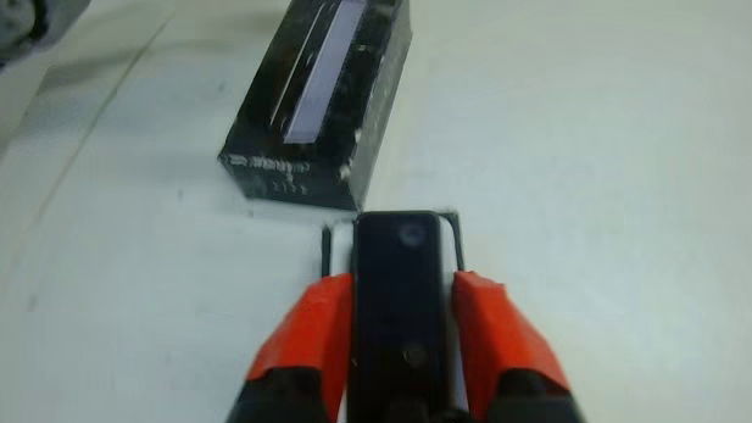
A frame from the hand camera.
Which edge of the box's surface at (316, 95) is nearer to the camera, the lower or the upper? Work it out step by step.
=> Normal (right, down, forward): [-0.13, -0.58, -0.81]
Result: Lower.
